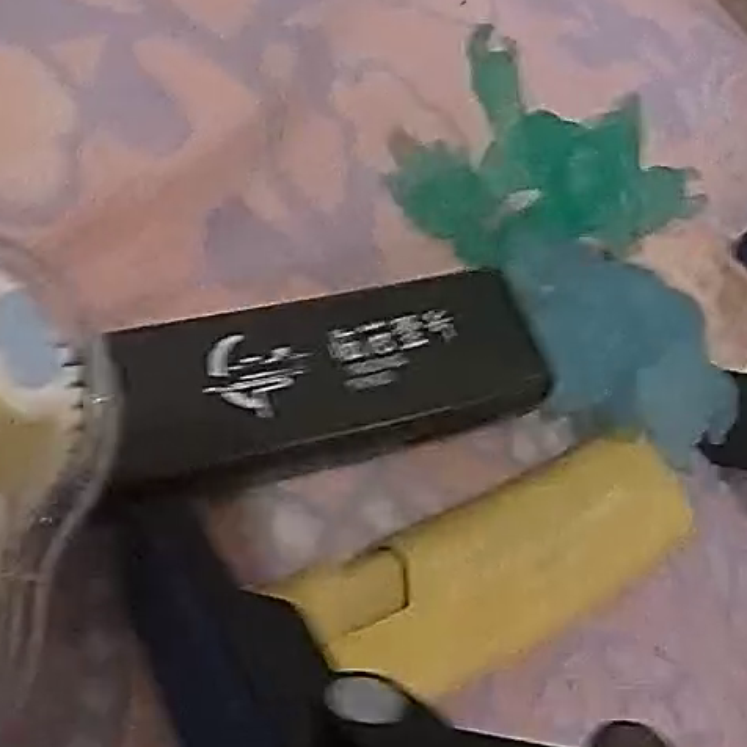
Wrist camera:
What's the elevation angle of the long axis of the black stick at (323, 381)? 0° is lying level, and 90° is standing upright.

2 deg.

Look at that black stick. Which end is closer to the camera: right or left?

Left.

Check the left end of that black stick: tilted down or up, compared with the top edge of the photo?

Down.

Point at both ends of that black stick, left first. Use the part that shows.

(100, 429) and (541, 325)

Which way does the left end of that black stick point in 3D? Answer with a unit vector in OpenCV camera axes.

(-0.83, 0.19, -0.53)

